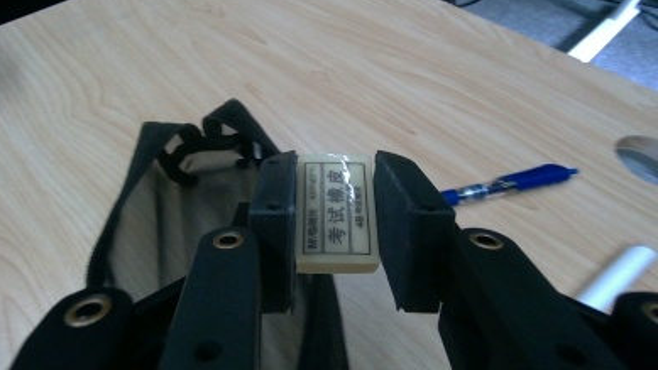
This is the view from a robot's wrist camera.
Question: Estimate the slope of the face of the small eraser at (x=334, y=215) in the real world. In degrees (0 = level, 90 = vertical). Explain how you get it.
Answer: Normal (right, down, forward): [0.08, -0.50, -0.86]
Up: [0.05, -0.57, -0.82]
Result: 4 degrees

